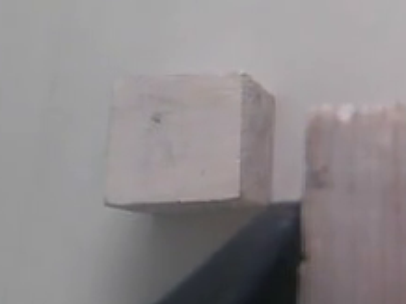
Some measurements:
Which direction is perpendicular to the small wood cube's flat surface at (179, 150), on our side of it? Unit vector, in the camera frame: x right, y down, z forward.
x=-0.31, y=-0.14, z=-0.94
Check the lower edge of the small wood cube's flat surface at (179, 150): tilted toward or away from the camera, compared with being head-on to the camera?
Toward the camera.
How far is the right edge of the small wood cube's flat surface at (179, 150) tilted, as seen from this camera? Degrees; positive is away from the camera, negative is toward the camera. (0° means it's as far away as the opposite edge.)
-20
